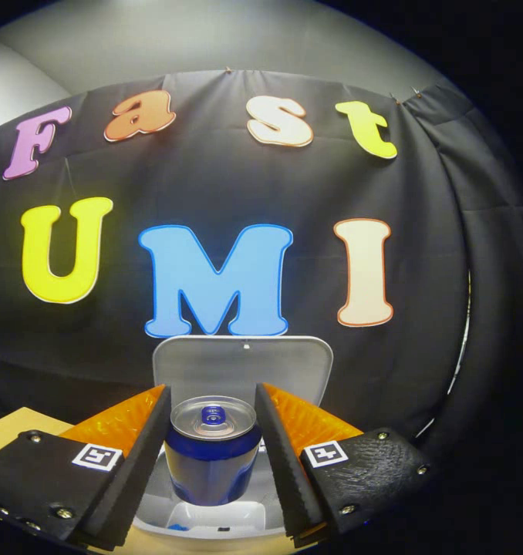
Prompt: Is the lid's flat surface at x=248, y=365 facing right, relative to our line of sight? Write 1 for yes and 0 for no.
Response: 1

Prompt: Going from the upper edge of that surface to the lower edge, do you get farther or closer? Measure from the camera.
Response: farther

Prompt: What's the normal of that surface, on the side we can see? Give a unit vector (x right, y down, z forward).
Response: (0.20, 0.12, -0.97)

